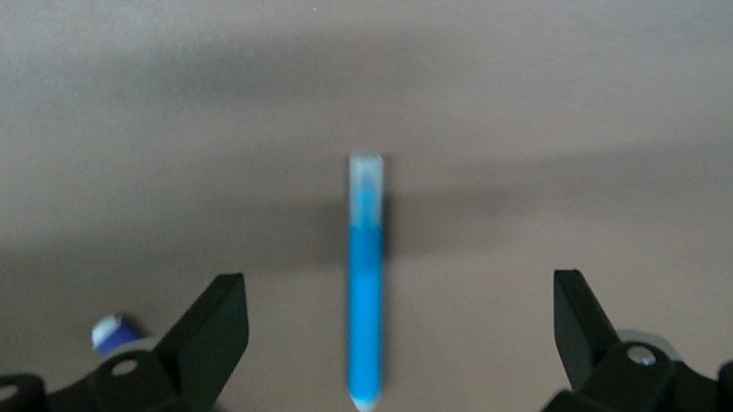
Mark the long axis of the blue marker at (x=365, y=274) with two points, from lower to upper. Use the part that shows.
(x=365, y=411) and (x=366, y=154)
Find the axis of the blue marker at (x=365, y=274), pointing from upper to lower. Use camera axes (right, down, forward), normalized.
[0.01, 0.95, 0.31]
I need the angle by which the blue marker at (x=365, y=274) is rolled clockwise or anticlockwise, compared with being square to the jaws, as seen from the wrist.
clockwise by 2°
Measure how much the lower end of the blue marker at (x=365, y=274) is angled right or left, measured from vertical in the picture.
0°
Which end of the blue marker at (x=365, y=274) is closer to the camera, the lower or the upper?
upper
